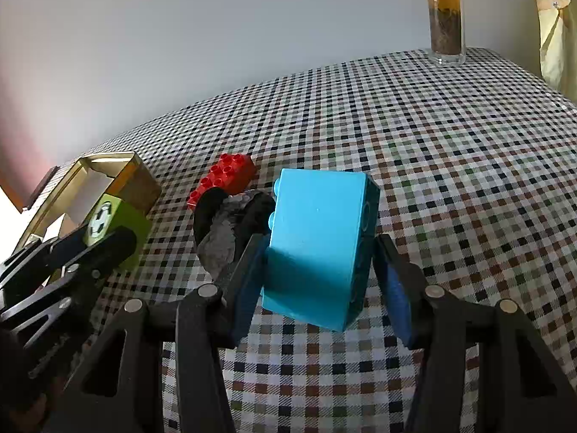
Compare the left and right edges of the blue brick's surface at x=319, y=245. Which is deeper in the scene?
Left.
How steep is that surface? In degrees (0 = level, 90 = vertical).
36°.
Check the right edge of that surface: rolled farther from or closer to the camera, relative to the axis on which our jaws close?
Closer.
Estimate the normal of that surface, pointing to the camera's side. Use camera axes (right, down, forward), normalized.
[-0.47, -0.04, -0.88]
